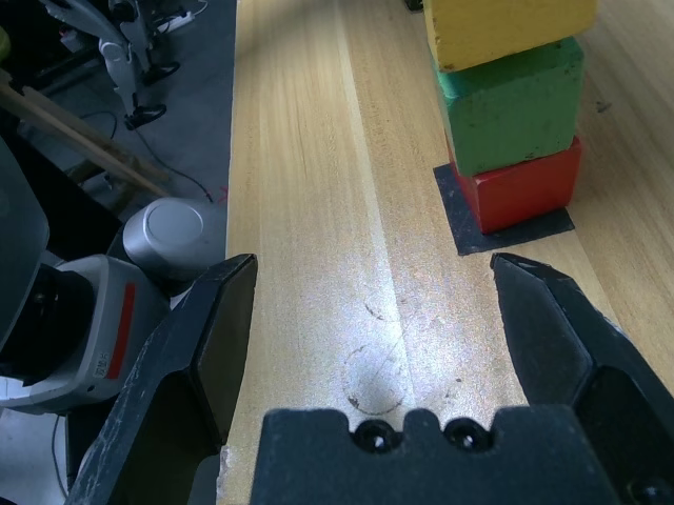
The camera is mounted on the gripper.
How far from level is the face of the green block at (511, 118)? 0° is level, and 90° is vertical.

88°

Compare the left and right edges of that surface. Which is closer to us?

left

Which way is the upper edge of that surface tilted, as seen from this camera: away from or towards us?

towards

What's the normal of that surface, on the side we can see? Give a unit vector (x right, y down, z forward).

(0.08, 0.84, -0.54)

